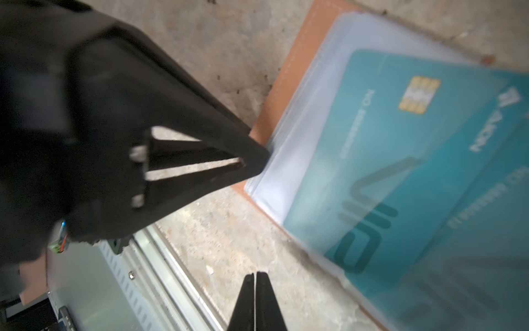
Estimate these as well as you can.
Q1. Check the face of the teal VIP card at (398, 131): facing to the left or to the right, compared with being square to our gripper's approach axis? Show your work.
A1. Normal (right, down, forward): x=-0.51, y=0.09, z=-0.86
Fingers: x=-0.05, y=-0.39, z=0.92
Result: To the left.

